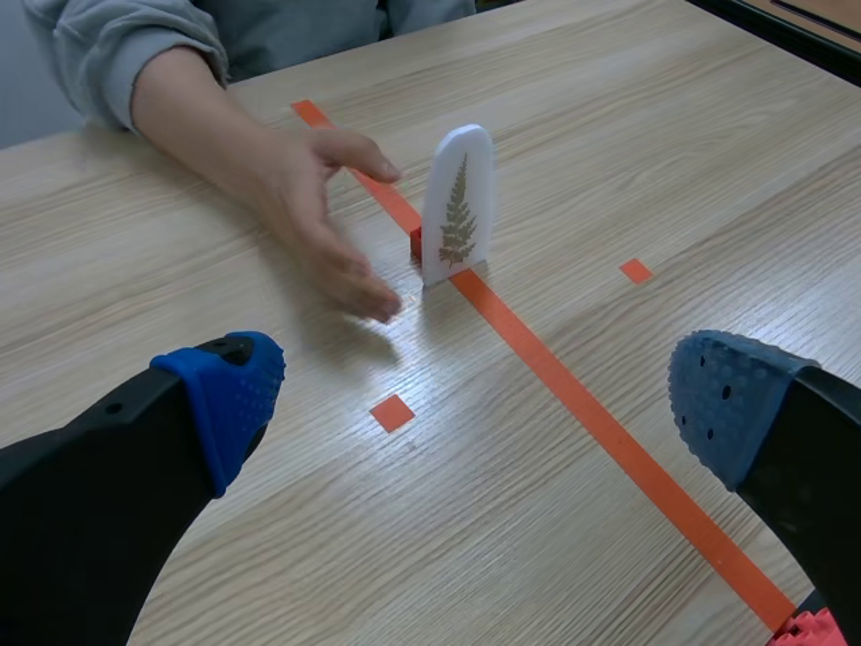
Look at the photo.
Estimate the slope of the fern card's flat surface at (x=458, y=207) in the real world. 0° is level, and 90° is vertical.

89°

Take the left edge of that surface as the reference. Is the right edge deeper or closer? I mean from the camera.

deeper

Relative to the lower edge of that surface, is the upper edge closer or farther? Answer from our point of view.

closer

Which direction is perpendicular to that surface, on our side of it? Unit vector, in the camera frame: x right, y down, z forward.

[0.52, 0.70, -0.49]

